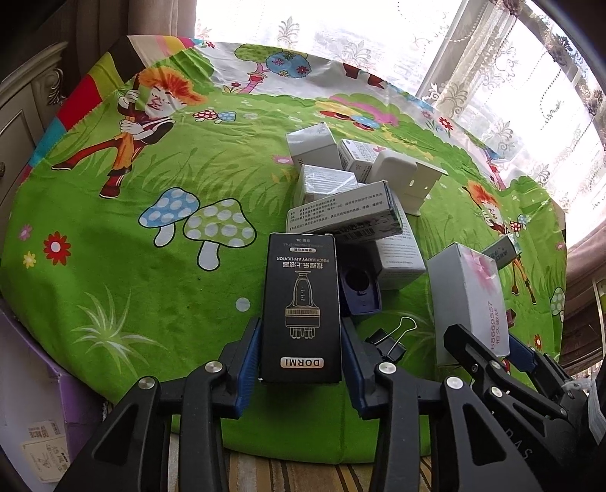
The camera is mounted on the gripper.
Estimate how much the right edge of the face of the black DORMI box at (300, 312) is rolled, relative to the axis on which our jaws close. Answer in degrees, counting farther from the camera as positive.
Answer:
3
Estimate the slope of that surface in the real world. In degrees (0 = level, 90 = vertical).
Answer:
8°
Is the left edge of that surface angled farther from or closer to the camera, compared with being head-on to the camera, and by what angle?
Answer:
5° closer
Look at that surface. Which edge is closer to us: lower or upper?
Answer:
lower
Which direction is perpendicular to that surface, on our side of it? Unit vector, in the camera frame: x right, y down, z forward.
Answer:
[0.09, -0.55, -0.83]
